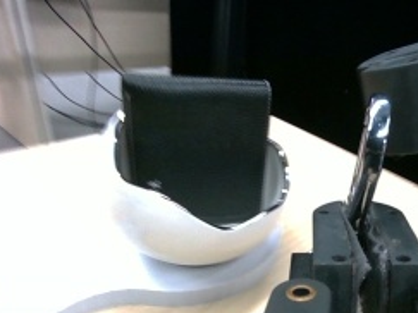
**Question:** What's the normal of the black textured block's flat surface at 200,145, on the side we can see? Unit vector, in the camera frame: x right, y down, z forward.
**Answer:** [0.27, 0.35, -0.90]

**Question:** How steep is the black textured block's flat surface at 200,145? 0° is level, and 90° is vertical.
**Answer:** 83°

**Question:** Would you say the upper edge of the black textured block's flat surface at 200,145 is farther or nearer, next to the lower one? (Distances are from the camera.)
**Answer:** Nearer

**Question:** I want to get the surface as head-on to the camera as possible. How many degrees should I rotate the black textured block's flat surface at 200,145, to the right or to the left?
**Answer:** Turn it 15° left

